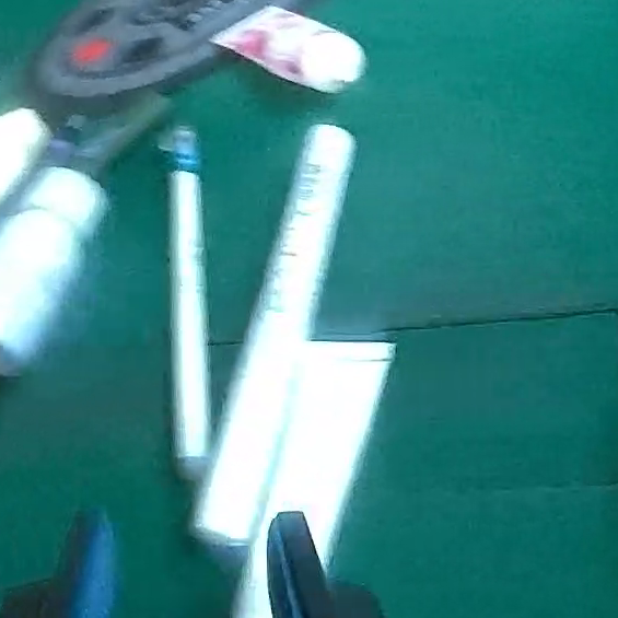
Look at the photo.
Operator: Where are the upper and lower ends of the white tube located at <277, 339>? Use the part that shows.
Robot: <333, 126> and <215, 550>
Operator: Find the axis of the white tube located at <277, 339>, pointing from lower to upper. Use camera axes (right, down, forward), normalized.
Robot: x=0.21, y=-0.82, z=0.53
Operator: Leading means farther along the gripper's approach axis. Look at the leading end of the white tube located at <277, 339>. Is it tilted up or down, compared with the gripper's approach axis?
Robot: up
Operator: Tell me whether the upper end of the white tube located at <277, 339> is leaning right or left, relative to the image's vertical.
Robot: right
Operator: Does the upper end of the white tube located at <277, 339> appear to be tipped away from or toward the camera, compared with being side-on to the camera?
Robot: away
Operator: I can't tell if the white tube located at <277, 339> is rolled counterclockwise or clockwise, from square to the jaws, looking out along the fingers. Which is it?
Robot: clockwise
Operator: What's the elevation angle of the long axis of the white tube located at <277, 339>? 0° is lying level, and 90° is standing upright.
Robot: 0°
